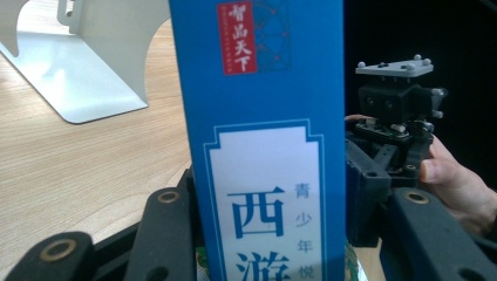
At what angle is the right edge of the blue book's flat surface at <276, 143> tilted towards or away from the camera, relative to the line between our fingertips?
3 degrees towards the camera.
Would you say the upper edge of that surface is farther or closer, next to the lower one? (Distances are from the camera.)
Closer.
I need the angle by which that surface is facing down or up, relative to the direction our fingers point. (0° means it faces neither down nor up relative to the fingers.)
1 degree up.
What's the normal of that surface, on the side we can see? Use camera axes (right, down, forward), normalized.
x=-0.06, y=0.29, z=-0.96
